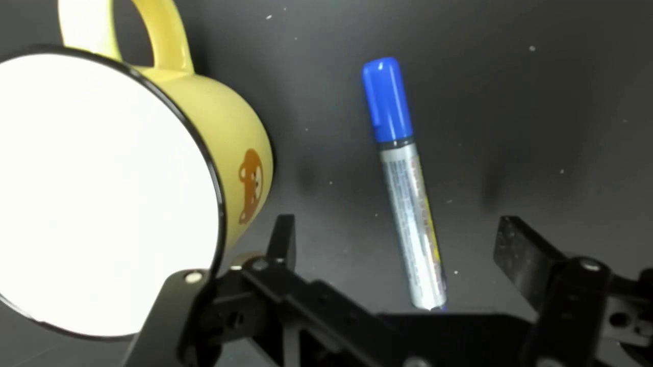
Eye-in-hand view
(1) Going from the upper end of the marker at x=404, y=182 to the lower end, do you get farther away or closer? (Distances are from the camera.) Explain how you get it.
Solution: Ends: lower x=433, y=309; upper x=377, y=59
Axis, upper to lower (right, down, forward): [0.26, 0.93, 0.24]
Result: Farther away.
